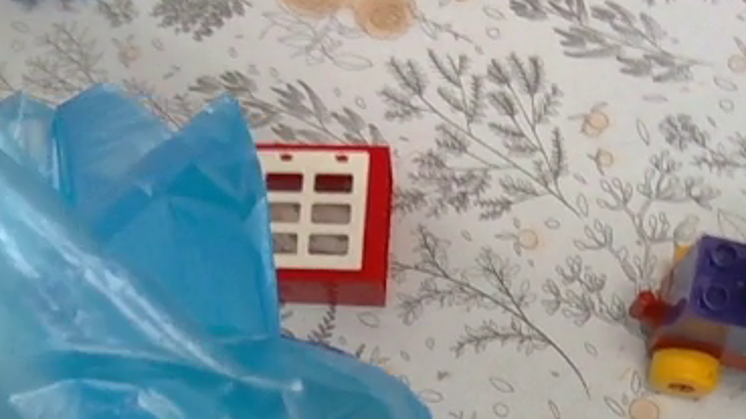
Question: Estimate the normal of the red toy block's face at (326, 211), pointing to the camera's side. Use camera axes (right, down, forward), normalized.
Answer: x=-0.06, y=-0.42, z=-0.90

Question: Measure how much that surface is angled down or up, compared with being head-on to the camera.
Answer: 25° up

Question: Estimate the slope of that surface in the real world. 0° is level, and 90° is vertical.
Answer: 1°

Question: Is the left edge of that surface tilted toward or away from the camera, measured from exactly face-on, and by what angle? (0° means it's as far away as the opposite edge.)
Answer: 7° away

